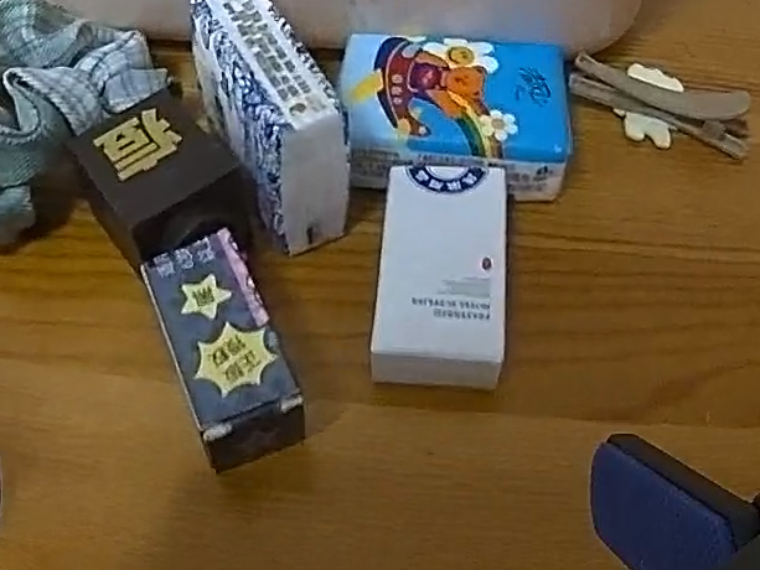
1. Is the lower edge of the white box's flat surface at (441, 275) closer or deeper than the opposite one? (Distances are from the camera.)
closer
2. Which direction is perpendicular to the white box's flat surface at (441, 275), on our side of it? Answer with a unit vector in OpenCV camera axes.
x=-0.03, y=-0.57, z=-0.82
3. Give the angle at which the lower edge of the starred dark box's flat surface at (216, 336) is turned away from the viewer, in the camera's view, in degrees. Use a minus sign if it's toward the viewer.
-31
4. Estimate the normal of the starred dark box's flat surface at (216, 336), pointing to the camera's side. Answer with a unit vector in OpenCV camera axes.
x=-0.08, y=-0.55, z=-0.83
